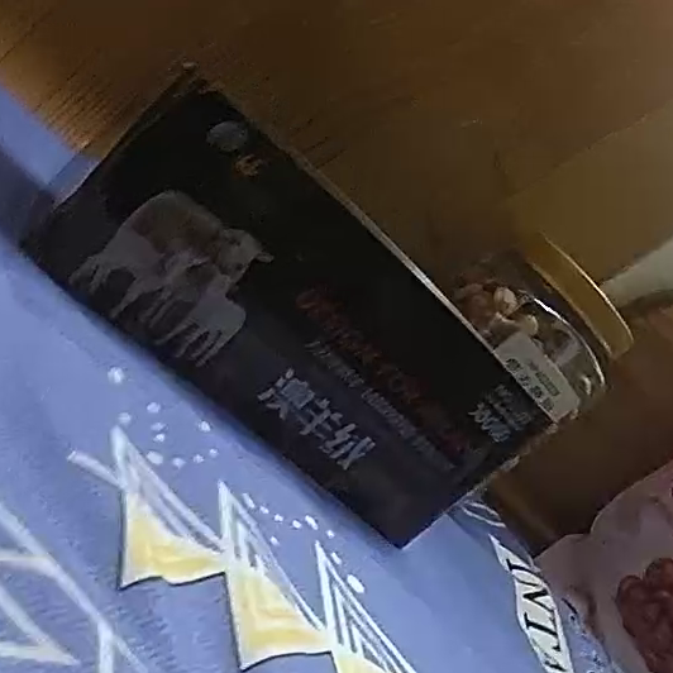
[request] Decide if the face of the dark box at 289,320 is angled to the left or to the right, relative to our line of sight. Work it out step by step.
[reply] Normal (right, down, forward): x=0.22, y=0.35, z=-0.91
Result: to the right
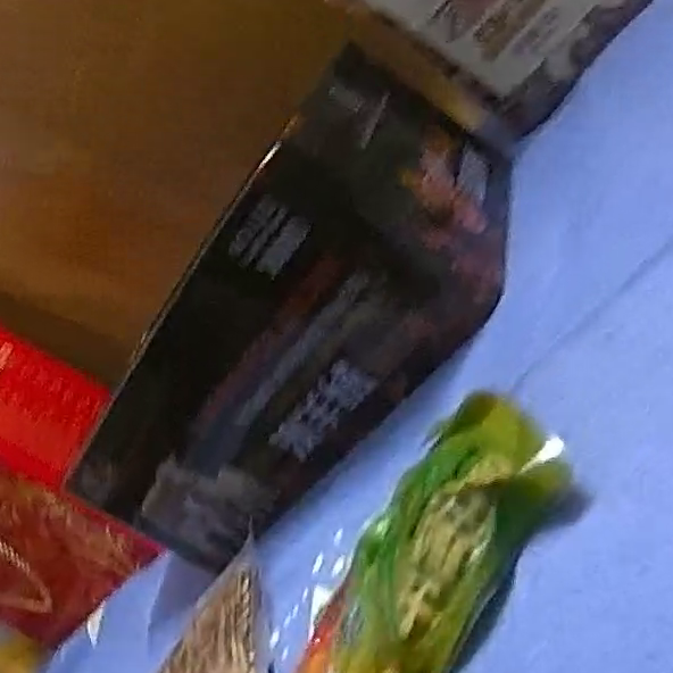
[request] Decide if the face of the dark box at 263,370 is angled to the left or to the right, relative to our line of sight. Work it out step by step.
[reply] Normal (right, down, forward): x=-0.18, y=0.58, z=-0.79
Result: to the left
